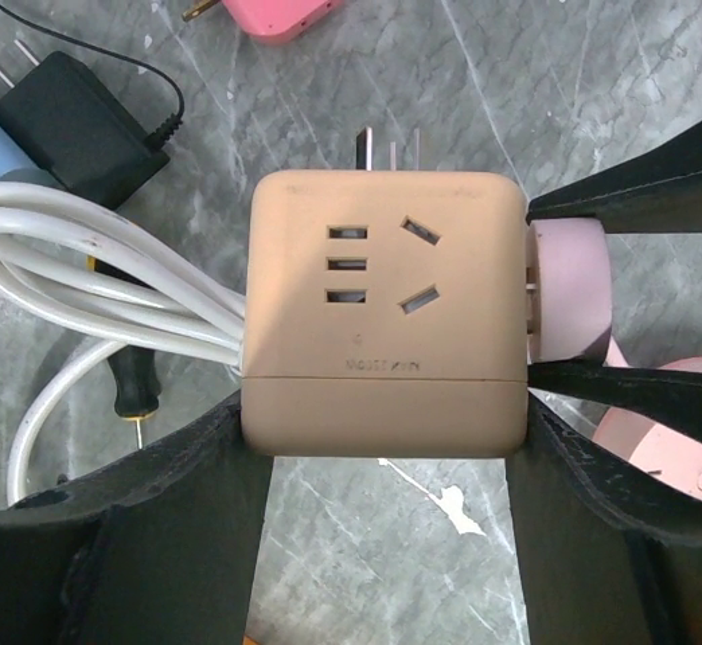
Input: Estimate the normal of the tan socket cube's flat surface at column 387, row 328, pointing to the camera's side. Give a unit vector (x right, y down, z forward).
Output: [-0.09, -0.13, -0.99]
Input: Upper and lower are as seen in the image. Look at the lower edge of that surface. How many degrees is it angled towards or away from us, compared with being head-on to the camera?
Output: Towards by 7°.
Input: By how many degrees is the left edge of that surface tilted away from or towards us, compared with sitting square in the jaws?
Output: Towards by 1°.
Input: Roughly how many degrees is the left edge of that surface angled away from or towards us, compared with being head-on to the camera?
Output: Away by 2°.
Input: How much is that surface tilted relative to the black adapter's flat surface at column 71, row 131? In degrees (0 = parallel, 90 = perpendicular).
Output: 20°.
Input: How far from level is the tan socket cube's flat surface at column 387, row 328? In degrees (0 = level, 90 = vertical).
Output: 20°.
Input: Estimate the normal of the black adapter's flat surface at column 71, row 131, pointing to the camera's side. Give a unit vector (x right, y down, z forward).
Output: [0.01, 0.20, -0.98]
